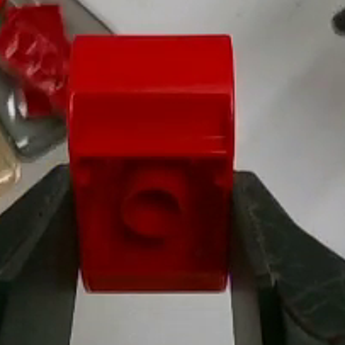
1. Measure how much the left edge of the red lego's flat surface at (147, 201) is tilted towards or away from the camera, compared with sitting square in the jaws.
towards by 2 degrees
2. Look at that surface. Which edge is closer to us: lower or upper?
upper
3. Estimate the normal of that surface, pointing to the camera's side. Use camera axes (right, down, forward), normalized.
[0.01, 0.46, -0.89]
